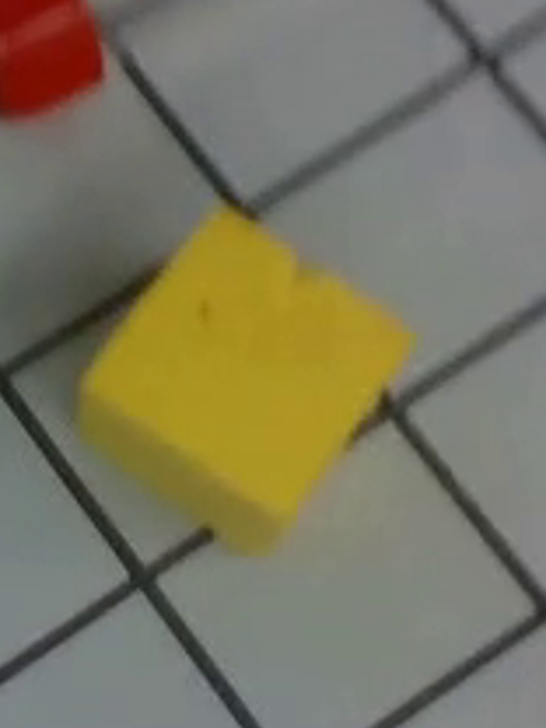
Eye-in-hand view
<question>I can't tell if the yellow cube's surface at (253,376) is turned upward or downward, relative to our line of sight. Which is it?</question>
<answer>up</answer>
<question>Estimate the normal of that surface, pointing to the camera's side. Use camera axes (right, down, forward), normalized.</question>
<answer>[0.07, -0.34, -0.94]</answer>
